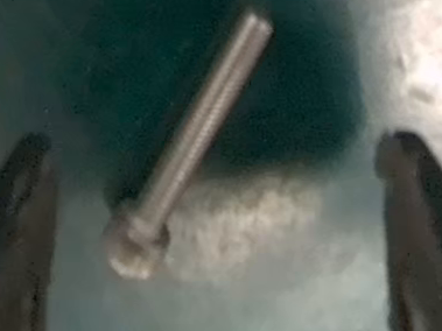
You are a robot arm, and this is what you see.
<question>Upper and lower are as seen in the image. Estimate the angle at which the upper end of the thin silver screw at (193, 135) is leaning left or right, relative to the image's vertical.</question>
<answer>30 degrees right</answer>
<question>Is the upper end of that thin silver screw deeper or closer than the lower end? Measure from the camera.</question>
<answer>closer</answer>
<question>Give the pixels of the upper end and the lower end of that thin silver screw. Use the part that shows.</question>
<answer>(263, 15) and (114, 270)</answer>
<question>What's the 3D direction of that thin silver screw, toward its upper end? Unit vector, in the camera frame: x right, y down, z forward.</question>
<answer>x=0.51, y=-0.72, z=-0.47</answer>
